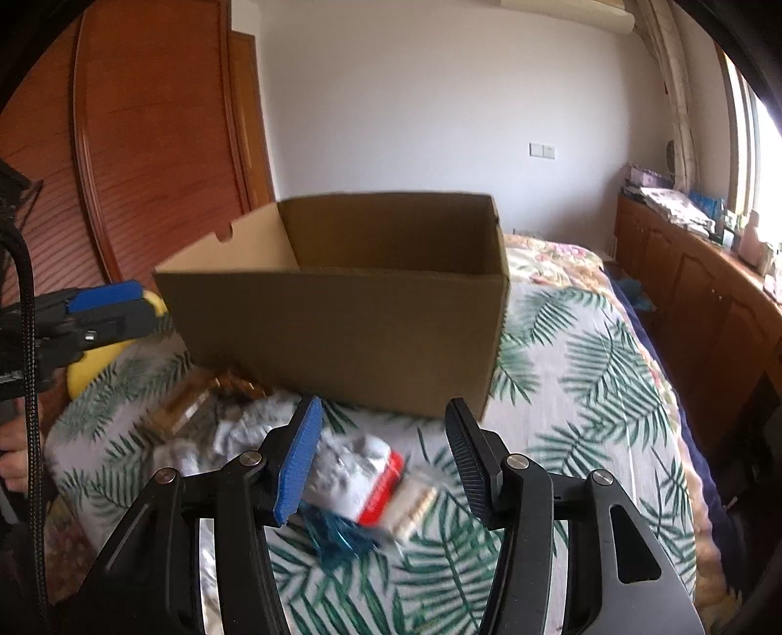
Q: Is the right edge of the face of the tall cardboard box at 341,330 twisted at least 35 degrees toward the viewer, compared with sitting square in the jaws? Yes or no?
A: No.
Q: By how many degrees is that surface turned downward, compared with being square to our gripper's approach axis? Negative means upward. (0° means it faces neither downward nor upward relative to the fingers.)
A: 24
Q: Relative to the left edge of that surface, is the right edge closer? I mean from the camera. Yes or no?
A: Yes.
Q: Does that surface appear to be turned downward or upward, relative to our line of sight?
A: Downward.
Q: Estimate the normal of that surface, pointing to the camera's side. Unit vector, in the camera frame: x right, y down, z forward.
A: [-0.25, 0.59, -0.77]
